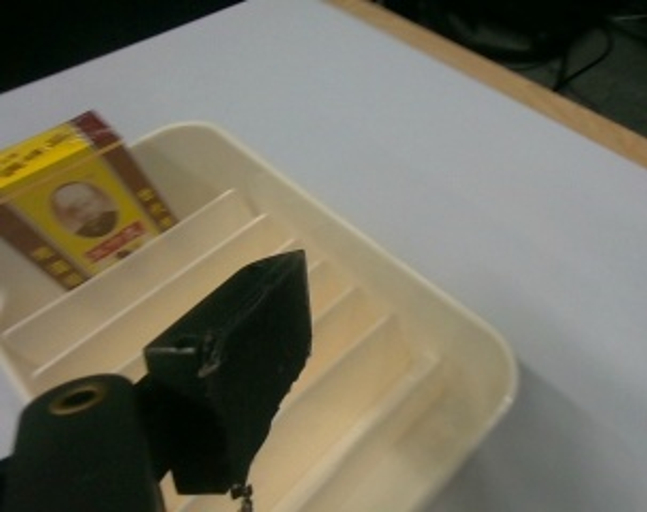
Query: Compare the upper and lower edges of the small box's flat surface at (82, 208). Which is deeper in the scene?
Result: the lower edge
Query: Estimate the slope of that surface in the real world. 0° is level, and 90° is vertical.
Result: 90°
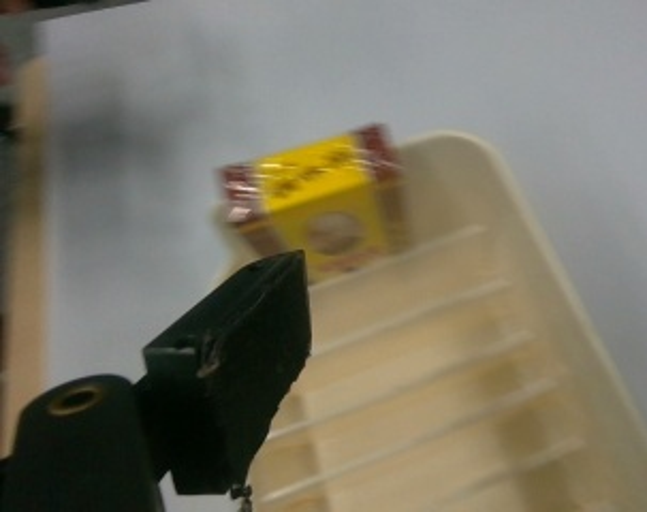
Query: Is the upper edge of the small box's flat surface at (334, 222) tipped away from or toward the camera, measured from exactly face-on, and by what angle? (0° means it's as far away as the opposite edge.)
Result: toward the camera by 55°
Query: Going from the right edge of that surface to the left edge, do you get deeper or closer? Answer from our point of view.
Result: closer
